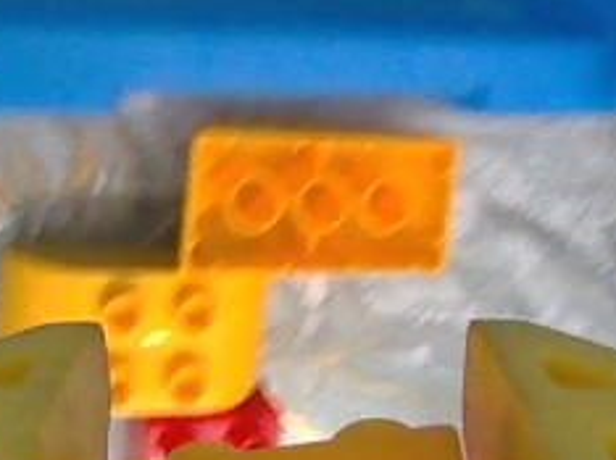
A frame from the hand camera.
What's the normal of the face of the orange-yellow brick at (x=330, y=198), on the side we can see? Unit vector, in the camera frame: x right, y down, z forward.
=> [0.35, 0.32, -0.88]
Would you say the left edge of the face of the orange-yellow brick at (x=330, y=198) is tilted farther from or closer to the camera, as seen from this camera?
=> Closer.
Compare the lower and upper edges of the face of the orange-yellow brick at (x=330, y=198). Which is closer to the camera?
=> Upper.
